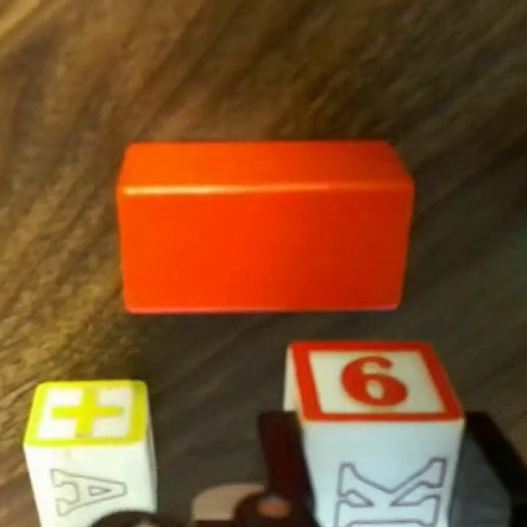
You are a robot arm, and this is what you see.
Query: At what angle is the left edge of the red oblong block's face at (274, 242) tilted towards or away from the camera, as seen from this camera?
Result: towards by 4°
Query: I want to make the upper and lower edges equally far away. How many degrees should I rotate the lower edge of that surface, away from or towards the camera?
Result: turn it towards the camera by 24°
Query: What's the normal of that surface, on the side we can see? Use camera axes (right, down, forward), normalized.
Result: x=0.06, y=0.43, z=-0.90
